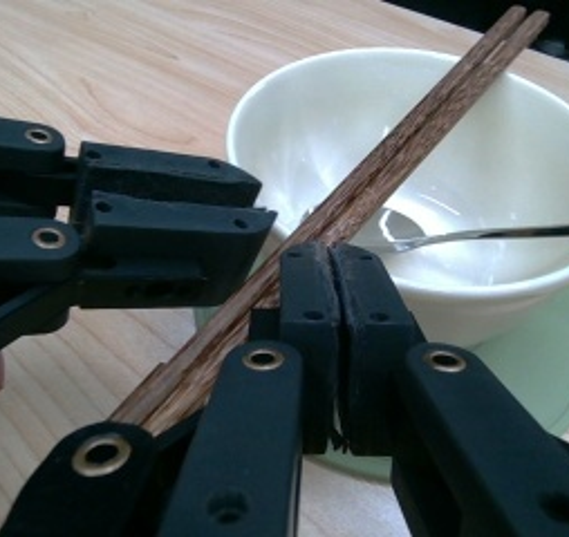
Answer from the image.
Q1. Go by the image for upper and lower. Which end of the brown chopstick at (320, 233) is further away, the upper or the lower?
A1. Upper.

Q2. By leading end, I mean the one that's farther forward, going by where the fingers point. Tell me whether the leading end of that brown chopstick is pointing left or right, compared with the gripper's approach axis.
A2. Right.

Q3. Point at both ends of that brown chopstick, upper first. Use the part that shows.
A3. (541, 10) and (123, 431)

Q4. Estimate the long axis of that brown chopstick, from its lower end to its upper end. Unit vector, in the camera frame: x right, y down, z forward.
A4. [0.62, -0.63, 0.47]

